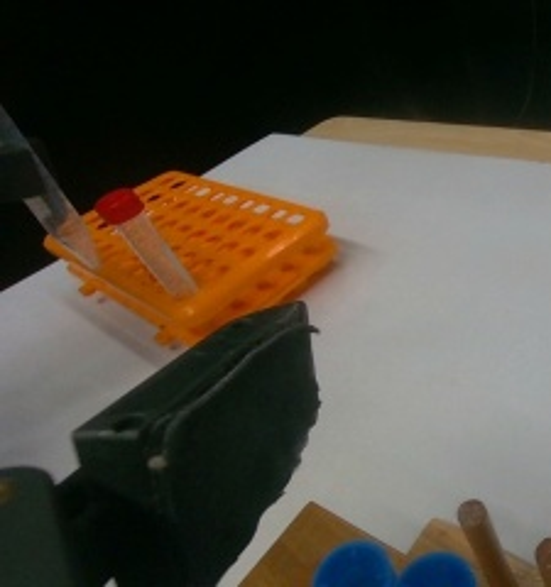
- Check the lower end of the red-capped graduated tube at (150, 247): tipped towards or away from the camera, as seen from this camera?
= away
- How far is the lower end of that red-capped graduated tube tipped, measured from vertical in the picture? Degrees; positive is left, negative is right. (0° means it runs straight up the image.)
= -38
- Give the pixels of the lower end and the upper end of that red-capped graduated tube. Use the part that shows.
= (188, 296) and (108, 193)
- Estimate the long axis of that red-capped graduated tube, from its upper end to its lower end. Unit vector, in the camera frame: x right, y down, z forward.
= [0.37, 0.68, 0.63]
